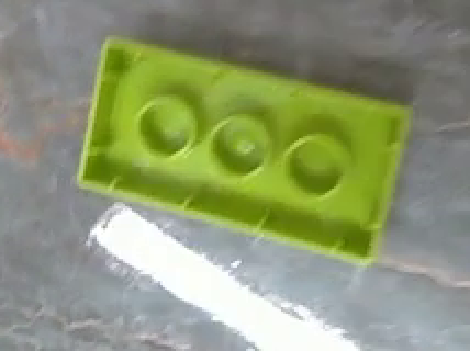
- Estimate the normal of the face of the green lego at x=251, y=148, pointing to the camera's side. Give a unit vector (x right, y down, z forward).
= x=-0.25, y=0.19, z=-0.95
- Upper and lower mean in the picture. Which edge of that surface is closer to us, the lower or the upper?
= upper
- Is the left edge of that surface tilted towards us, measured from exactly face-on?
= no
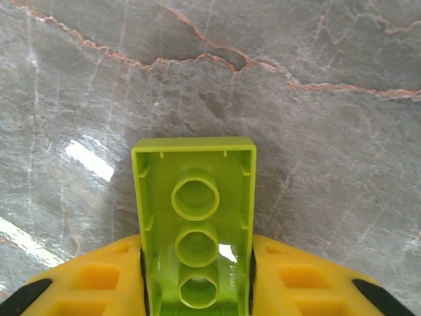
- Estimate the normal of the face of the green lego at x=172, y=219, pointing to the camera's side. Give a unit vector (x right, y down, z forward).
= x=0.02, y=0.35, z=-0.94
